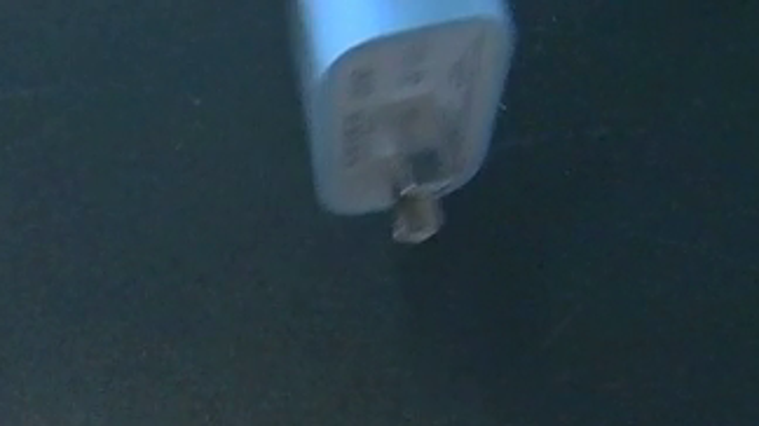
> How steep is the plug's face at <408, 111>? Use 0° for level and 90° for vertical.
87°
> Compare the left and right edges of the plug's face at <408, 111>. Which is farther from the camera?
The right edge
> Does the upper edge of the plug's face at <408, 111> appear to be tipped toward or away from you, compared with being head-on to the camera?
Toward me
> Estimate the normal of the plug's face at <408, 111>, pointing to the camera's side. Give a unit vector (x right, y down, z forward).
x=0.24, y=0.71, z=-0.66
